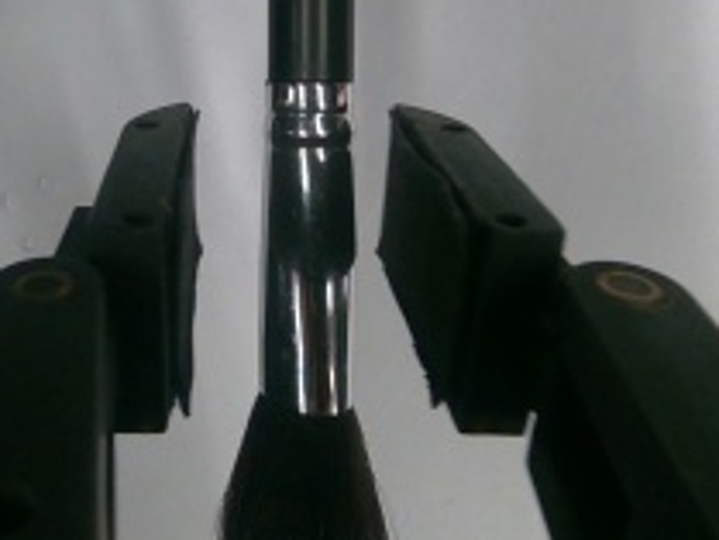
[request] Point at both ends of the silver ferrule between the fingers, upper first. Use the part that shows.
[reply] (314, 84) and (309, 414)
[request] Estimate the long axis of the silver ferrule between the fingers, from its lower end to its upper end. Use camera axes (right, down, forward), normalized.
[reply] (0.03, -0.97, -0.26)
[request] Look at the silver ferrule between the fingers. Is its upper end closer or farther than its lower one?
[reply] closer
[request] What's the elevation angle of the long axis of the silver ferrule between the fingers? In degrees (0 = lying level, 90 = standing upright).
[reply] 9 degrees
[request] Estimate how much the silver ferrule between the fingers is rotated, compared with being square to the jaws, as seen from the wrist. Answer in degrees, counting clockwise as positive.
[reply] 0
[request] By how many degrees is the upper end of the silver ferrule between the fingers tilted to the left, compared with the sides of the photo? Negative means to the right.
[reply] -1
